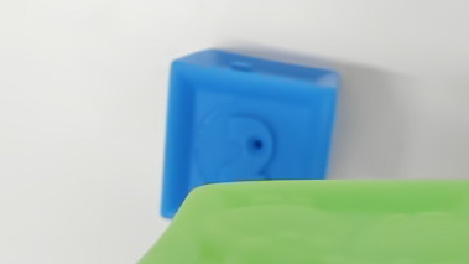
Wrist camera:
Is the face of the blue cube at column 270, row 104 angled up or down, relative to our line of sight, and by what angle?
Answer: 5° down
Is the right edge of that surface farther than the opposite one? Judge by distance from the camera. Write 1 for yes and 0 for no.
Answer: 0
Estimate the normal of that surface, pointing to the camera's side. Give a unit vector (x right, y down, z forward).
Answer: [-0.23, 0.13, -0.96]
